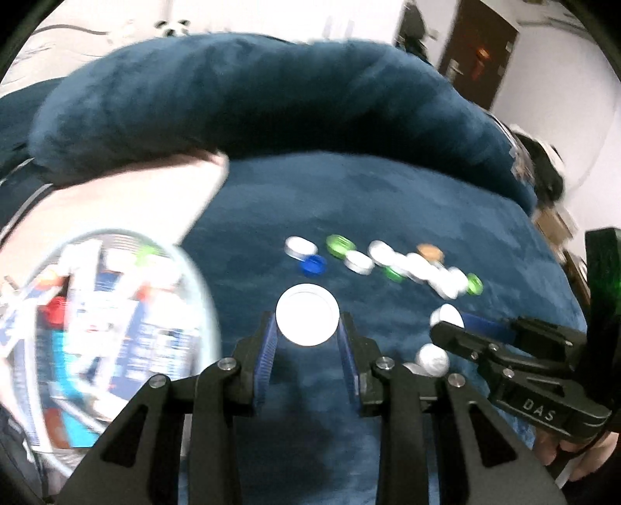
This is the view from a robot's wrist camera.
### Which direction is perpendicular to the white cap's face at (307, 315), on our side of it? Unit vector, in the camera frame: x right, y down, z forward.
[0.13, -0.43, -0.89]

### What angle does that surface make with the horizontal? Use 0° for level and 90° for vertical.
16°

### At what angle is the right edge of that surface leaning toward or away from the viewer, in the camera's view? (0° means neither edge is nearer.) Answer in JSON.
{"direction": "away", "degrees": 7}

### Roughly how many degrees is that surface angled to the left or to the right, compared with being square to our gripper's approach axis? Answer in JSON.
{"direction": "right", "degrees": 9}

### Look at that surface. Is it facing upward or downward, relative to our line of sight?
up

